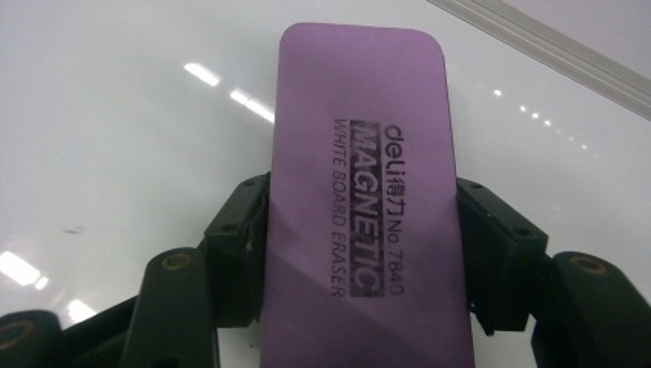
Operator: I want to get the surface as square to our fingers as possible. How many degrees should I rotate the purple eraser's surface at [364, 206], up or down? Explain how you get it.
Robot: Normal (right, down, forward): [0.07, -0.23, -0.97]
Fingers: [-0.01, -0.31, 0.95]
Result: Turn it 31 degrees down.
